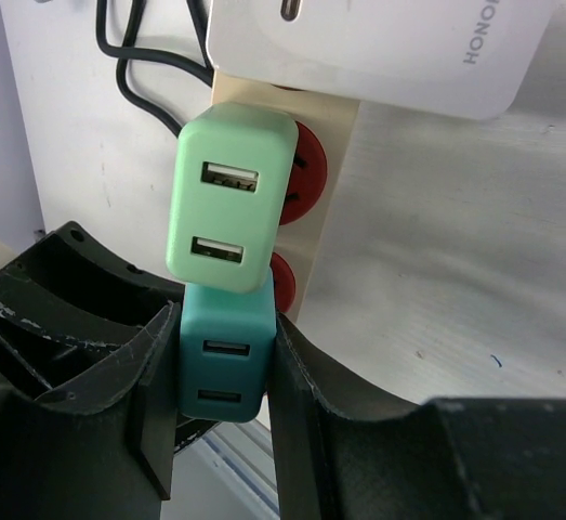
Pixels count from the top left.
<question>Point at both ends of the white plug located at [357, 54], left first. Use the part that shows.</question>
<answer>[208, 41] and [530, 69]</answer>
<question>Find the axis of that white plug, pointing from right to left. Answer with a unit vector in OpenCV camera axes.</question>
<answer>[-0.95, -0.24, 0.20]</answer>
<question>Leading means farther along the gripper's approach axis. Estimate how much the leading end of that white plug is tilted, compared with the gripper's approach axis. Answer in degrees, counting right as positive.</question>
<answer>-67</answer>
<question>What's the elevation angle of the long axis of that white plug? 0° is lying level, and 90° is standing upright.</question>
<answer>29 degrees</answer>
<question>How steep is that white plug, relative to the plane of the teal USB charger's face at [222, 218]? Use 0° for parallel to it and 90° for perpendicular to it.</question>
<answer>16 degrees</answer>
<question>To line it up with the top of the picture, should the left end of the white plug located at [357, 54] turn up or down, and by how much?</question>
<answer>turn it down by 5 degrees</answer>
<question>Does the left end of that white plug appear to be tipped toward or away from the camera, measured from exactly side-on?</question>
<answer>away</answer>
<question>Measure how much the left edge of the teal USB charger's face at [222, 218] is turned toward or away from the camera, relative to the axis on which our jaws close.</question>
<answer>away by 7 degrees</answer>
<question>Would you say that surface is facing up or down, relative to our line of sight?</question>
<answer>down</answer>
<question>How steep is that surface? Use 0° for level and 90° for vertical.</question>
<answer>45 degrees</answer>
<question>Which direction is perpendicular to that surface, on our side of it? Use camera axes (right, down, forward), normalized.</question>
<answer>[0.00, 0.40, -0.92]</answer>
